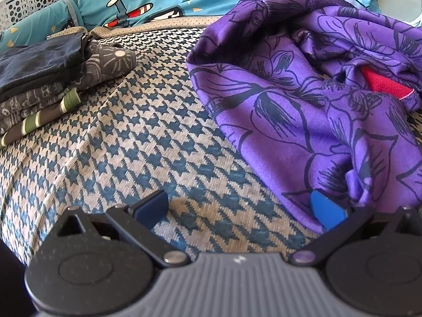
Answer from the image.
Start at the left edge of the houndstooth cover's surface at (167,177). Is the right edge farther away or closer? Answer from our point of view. closer
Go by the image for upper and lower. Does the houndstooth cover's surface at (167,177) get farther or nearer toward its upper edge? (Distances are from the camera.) farther
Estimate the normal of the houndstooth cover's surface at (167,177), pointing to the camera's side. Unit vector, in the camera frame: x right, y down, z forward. [-0.11, -0.64, -0.76]
